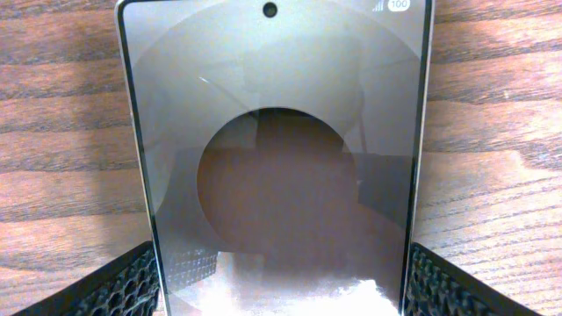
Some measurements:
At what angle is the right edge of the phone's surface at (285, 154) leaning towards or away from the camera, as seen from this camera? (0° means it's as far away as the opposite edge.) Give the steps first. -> Normal (right, down, forward): (-0.01, 0.27, -0.96)
Result: 0°
